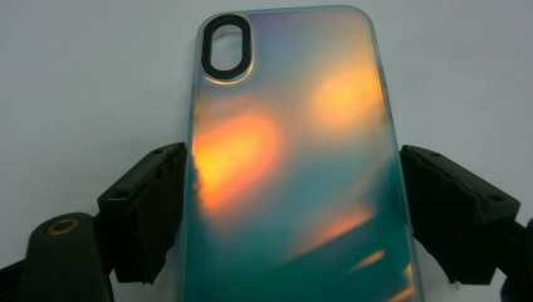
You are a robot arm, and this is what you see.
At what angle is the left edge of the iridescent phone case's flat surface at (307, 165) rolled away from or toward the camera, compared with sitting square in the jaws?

0°.

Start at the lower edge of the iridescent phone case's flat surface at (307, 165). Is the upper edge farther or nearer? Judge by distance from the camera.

Farther.

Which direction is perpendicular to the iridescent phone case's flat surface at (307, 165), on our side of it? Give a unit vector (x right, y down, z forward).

[0.00, -0.26, -0.97]

